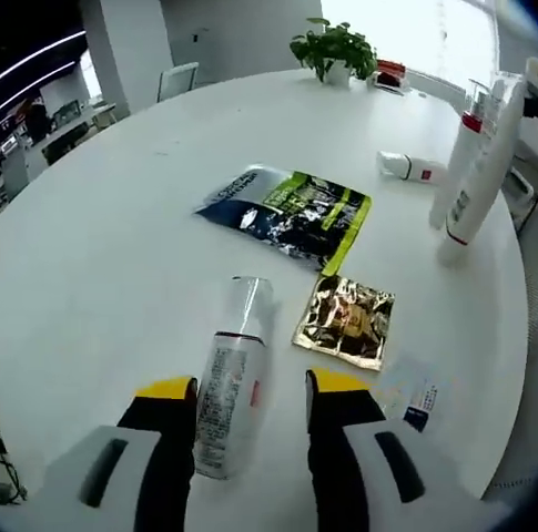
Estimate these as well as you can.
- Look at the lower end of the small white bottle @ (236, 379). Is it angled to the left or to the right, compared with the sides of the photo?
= To the left
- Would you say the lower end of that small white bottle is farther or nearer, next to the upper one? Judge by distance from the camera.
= Nearer
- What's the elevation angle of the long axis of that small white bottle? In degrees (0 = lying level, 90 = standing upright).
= 1 degree
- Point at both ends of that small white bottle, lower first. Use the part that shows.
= (216, 478) and (254, 277)
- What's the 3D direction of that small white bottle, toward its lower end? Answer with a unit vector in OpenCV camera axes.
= (-0.11, 0.81, -0.58)
